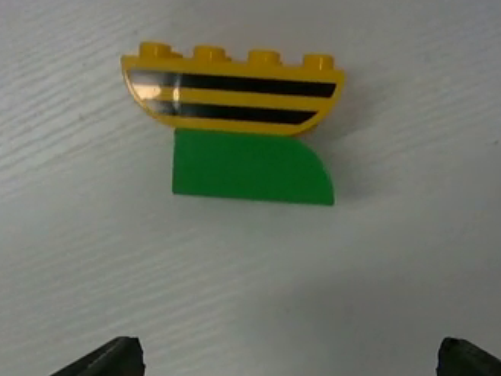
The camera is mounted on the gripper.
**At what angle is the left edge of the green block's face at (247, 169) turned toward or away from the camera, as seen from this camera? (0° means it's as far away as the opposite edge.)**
Away by 6°

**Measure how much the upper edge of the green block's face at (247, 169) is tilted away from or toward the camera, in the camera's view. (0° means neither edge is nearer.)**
Toward by 1°

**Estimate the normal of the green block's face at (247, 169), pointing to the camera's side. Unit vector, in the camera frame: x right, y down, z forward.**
[-0.10, 0.05, -0.99]

